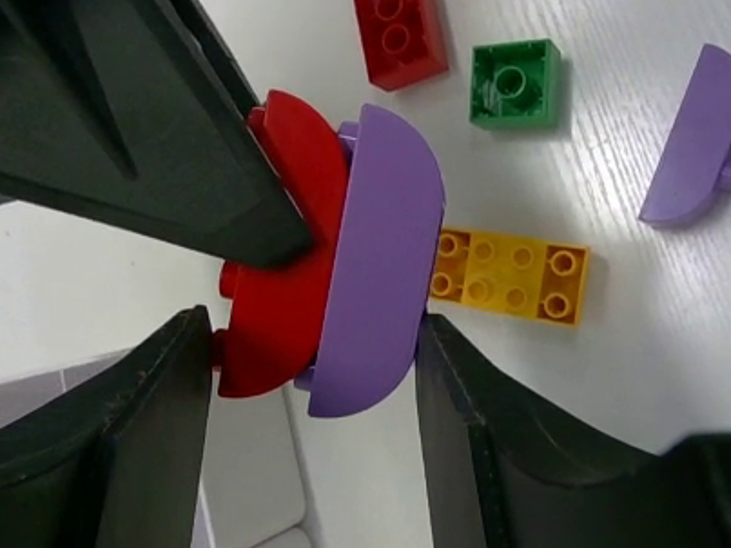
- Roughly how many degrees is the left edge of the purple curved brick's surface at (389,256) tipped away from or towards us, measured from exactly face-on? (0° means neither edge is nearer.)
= 4° towards.
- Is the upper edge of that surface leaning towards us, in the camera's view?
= Yes.
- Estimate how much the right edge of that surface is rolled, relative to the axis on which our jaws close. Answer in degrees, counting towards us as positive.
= 0
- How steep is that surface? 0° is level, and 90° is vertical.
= 34°.
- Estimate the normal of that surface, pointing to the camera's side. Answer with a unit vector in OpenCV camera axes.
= [0.04, 0.20, -0.98]
